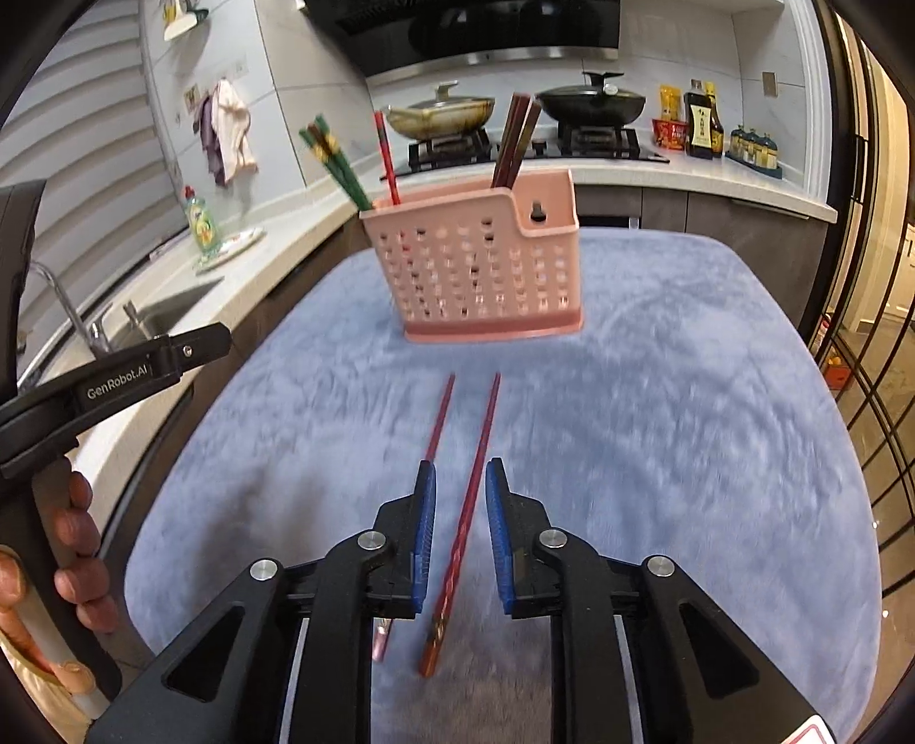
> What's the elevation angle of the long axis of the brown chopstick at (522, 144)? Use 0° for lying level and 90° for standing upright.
63°
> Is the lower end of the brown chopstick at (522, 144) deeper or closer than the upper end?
deeper
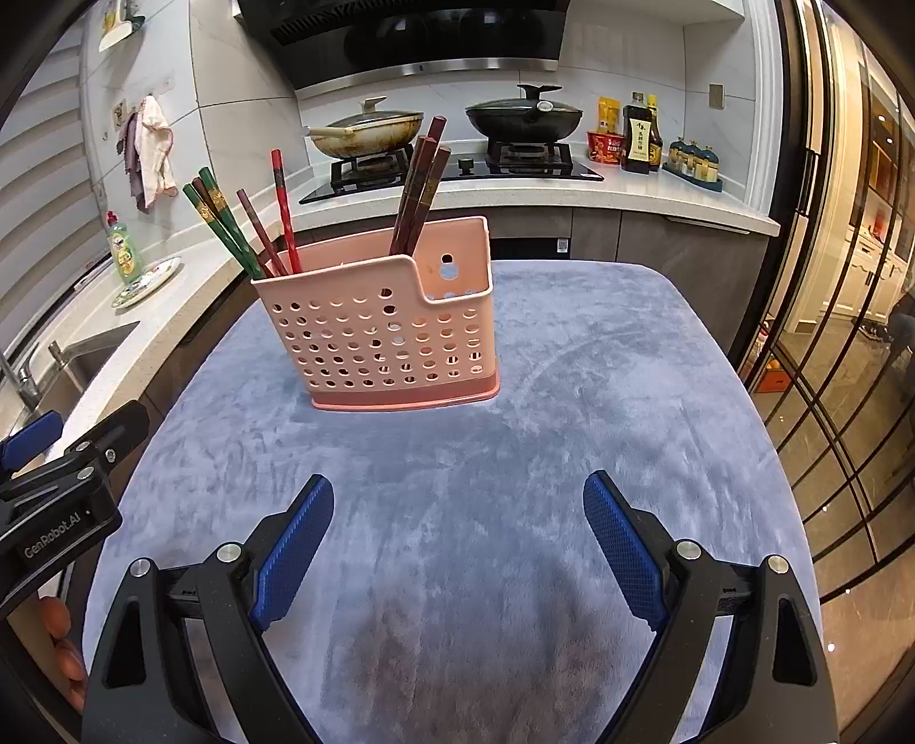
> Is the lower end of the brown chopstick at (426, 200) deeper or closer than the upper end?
deeper
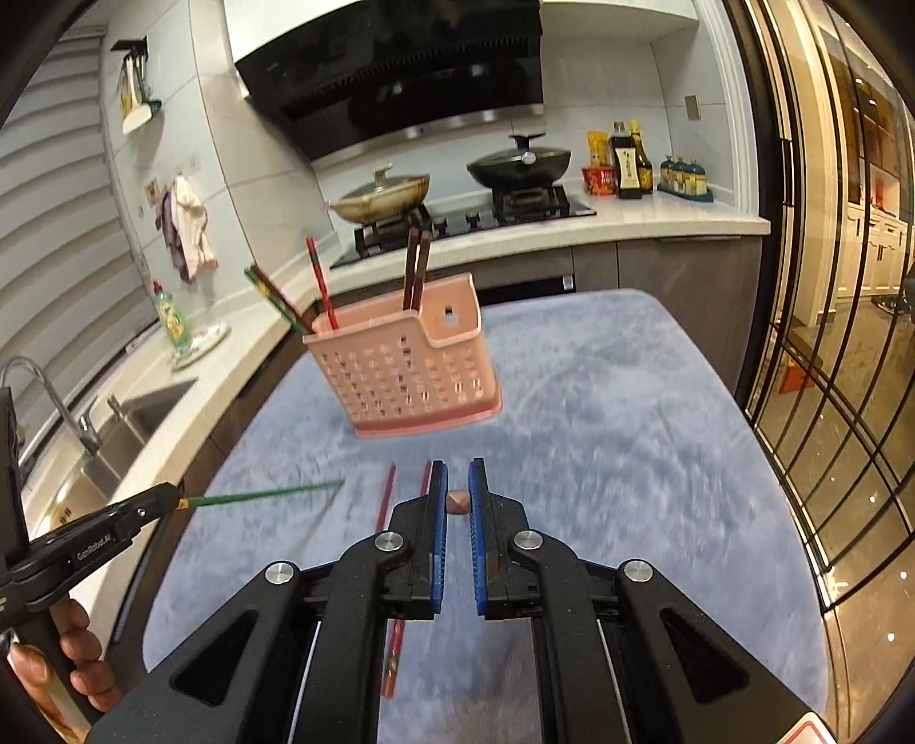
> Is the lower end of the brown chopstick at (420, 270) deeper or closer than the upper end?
deeper
